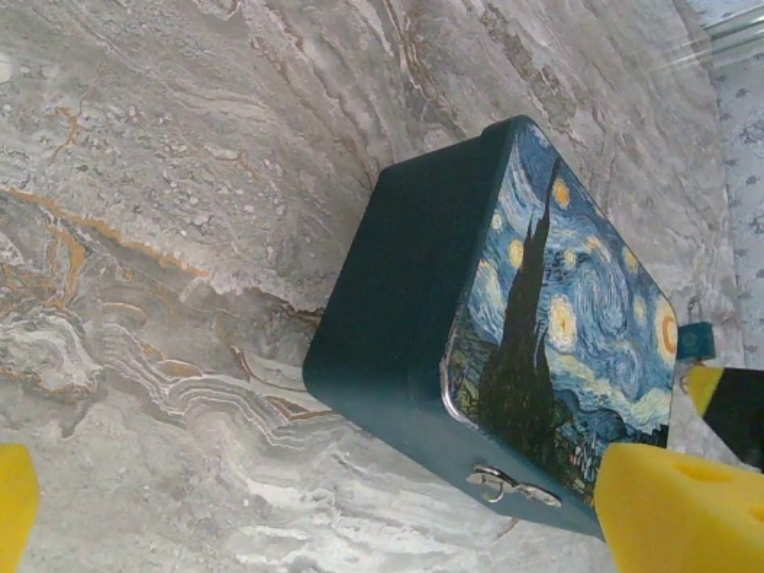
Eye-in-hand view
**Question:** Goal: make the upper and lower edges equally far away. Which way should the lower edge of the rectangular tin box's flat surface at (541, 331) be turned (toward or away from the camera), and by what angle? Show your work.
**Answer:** Normal (right, down, forward): x=0.72, y=-0.09, z=-0.69
Result: turn it away from the camera by 5 degrees

